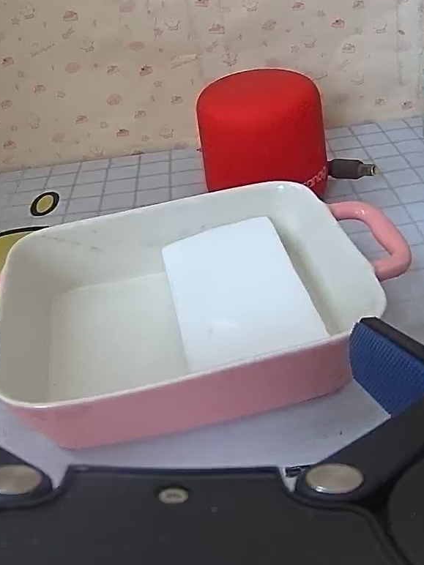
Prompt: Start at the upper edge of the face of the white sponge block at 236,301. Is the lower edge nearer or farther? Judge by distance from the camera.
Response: nearer

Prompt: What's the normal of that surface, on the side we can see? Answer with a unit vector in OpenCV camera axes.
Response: (-0.14, -0.74, -0.65)

